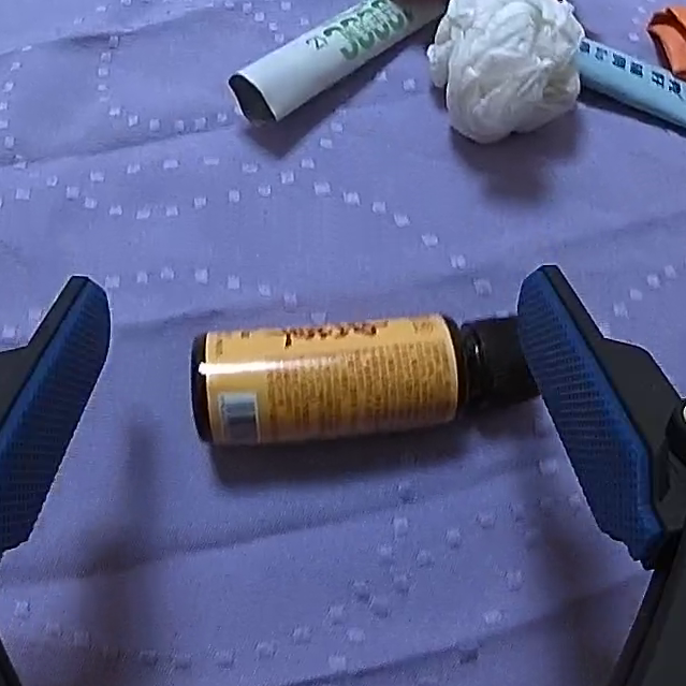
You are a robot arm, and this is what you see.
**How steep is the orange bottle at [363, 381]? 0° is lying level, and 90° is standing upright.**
3 deg

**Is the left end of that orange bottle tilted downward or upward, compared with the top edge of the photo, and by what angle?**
6 deg downward

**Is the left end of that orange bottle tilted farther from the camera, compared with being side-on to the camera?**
no

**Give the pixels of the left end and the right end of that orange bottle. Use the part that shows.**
[191, 392] and [533, 357]

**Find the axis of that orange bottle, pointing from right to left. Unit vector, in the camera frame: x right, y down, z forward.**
(-0.99, 0.08, -0.14)

